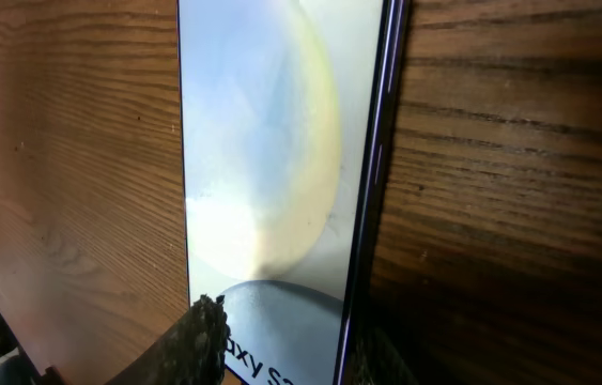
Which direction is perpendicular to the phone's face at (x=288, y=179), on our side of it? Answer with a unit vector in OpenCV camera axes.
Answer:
x=-0.61, y=0.20, z=-0.77
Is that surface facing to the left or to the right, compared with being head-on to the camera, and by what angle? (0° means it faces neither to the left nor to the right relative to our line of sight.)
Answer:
40° to the left.
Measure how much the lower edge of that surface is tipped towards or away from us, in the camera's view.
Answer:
13° away from us.
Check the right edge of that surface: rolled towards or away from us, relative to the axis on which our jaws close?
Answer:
Towards us.
